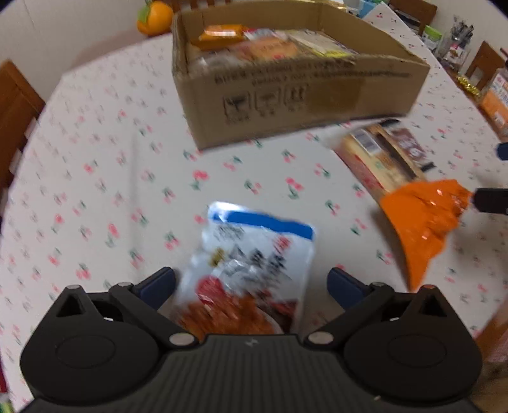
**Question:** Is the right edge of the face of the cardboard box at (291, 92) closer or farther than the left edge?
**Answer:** farther

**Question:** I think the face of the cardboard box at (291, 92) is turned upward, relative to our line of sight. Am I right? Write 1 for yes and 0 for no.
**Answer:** 0

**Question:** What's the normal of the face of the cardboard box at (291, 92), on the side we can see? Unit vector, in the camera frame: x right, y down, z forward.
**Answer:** [0.29, 0.84, -0.45]

